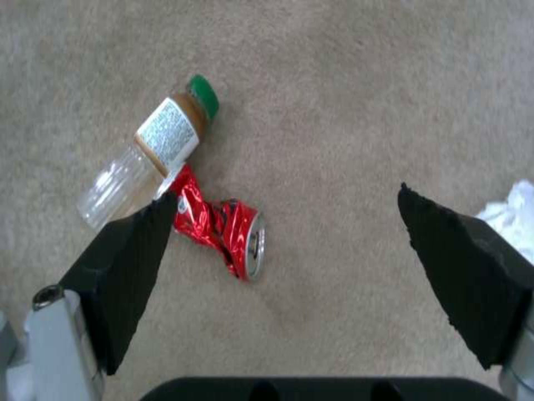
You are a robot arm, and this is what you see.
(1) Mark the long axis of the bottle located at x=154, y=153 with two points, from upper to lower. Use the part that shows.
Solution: x=213, y=91 and x=87, y=223
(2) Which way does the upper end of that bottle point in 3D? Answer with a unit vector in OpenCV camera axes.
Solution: (0.71, -0.66, 0.24)
